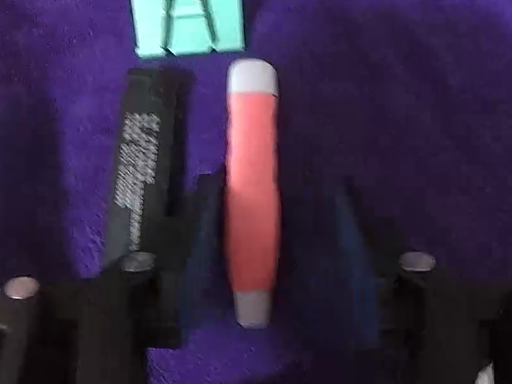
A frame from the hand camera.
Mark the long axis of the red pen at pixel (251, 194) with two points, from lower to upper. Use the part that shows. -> (251, 328) and (252, 59)
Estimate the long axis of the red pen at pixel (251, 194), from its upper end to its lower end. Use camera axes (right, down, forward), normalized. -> x=0.00, y=0.98, z=-0.19
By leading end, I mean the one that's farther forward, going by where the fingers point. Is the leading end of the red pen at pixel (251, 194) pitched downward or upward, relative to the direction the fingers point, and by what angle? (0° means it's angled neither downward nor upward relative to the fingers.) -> upward by 48 degrees
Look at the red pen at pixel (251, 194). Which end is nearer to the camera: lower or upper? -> the lower end
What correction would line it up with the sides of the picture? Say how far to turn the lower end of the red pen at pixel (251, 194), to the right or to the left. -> 0 degrees
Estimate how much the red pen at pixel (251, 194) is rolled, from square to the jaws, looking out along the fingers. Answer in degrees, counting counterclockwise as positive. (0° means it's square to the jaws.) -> 1
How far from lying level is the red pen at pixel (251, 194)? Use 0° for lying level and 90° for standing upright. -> 1 degree
